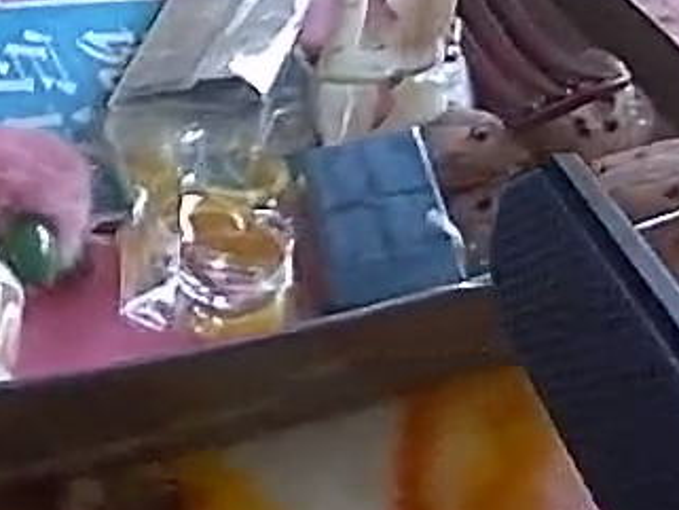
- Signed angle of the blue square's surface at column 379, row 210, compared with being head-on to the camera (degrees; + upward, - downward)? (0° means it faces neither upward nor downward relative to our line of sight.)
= 42
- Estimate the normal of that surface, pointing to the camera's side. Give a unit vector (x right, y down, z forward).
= (-0.08, -0.64, -0.76)
